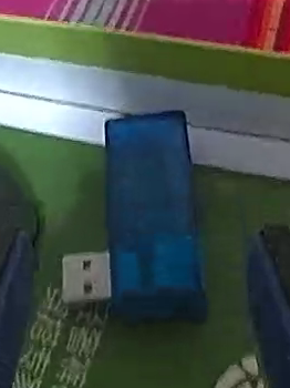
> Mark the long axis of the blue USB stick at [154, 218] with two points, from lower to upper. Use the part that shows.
[158, 324] and [149, 113]
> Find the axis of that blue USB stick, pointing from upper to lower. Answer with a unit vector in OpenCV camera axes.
(0.03, 0.90, -0.43)
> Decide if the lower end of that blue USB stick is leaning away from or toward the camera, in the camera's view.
Toward the camera.
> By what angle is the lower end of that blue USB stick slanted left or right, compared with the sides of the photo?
2 degrees right.
